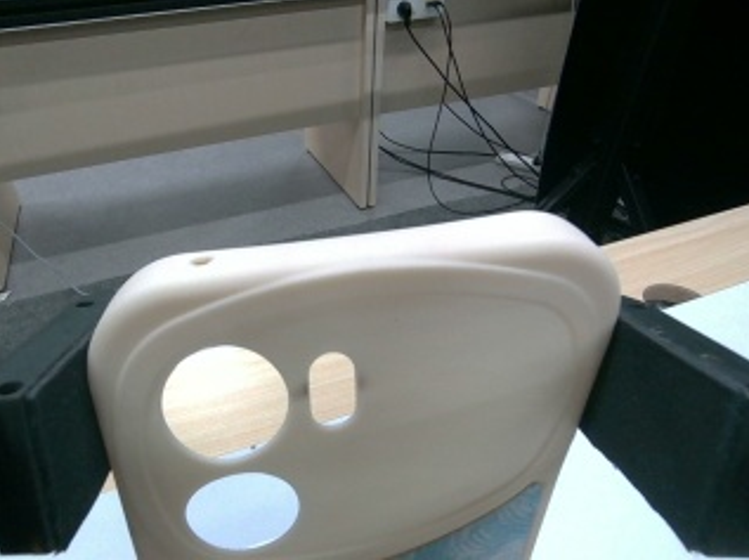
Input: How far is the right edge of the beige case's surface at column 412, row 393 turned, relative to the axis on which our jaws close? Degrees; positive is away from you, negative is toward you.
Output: 8
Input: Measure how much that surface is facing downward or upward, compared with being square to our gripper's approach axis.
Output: 5° down
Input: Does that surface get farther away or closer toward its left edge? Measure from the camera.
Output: Closer
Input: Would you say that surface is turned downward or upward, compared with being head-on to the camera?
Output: Down
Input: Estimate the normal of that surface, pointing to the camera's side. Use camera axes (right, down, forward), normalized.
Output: x=0.25, y=0.39, z=-0.89
